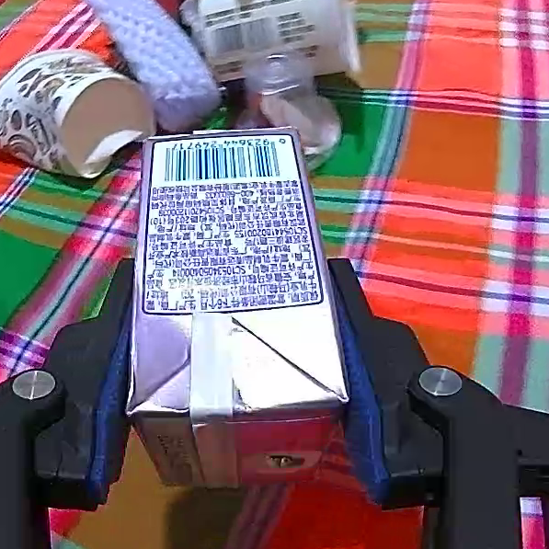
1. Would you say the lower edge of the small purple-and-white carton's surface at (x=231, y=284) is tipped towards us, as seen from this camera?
yep
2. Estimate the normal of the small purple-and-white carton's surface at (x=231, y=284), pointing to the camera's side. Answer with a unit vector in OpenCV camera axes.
[0.01, -0.57, -0.82]
